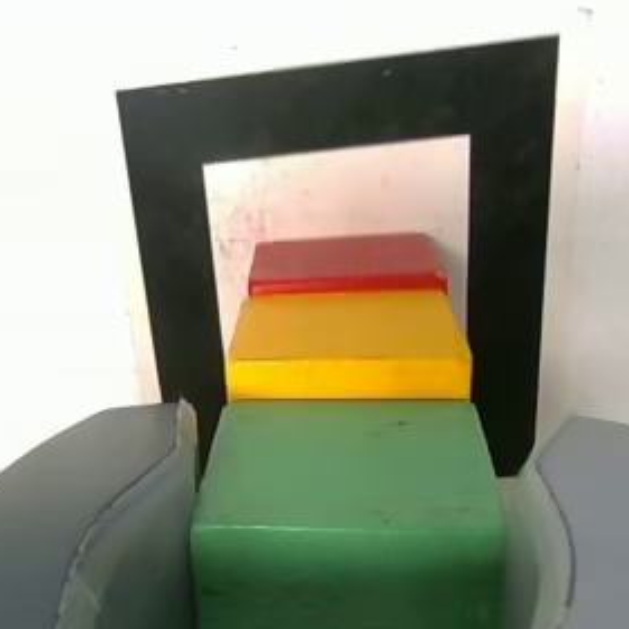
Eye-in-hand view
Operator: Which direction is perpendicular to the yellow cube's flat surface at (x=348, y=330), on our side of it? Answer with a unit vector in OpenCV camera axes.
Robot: x=0.00, y=-0.96, z=-0.28
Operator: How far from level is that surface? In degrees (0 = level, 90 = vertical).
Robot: 89 deg
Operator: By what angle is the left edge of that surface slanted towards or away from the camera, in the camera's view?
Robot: Towards by 2 deg
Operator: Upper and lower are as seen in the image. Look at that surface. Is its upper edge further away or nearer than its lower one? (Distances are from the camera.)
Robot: Further away
